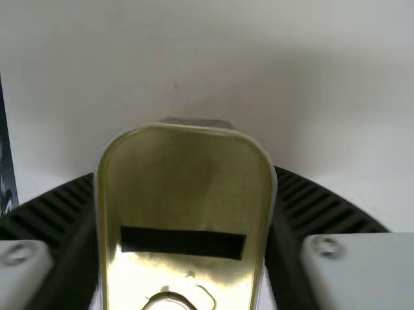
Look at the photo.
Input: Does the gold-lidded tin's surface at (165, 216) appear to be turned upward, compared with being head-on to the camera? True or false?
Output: false
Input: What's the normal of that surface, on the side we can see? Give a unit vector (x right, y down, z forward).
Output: (0.03, 0.19, -0.98)
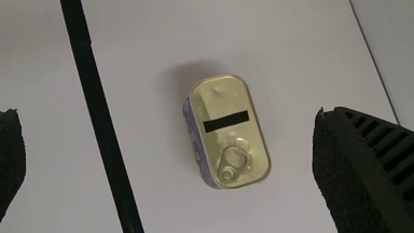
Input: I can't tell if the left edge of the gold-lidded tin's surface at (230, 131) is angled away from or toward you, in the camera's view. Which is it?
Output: toward me
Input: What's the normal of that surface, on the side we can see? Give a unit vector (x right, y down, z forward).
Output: (0.22, -0.19, -0.96)
